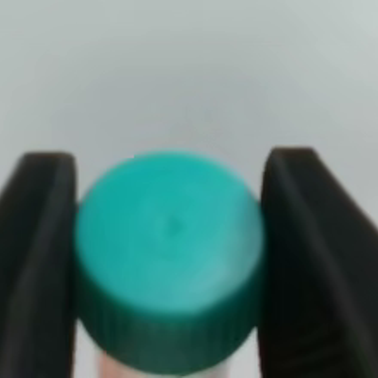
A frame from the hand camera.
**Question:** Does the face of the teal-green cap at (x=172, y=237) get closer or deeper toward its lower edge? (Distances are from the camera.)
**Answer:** Closer.

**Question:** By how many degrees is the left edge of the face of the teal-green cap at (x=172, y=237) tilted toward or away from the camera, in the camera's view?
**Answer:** Toward the camera by 4 degrees.

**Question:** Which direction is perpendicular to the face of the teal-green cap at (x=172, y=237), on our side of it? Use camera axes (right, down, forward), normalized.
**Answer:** (0.06, -0.66, -0.75)

